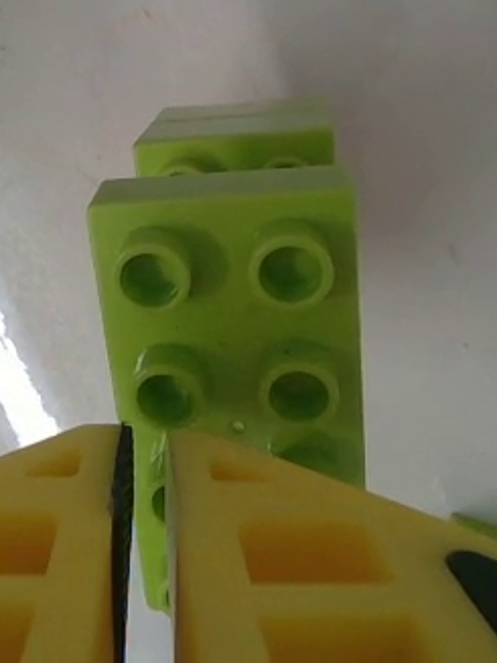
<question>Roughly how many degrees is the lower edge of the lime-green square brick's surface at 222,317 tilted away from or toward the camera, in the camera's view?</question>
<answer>away by 26°</answer>
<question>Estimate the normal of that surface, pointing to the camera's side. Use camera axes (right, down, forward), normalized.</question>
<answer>(0.01, 0.45, -0.90)</answer>
